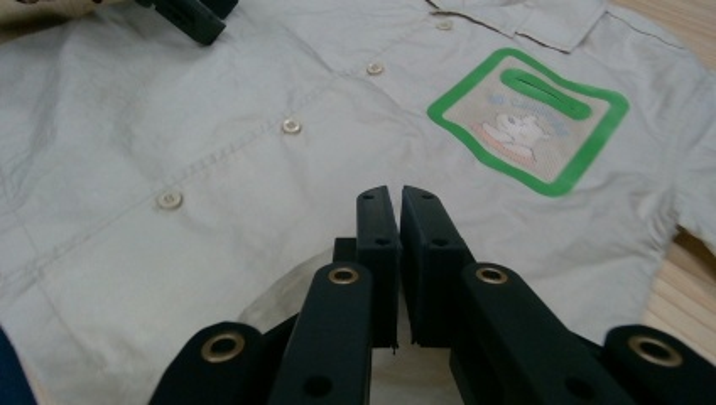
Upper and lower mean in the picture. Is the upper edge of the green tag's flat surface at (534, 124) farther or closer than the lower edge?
farther
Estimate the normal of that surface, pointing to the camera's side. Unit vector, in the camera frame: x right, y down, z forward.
[0.01, -0.54, -0.84]
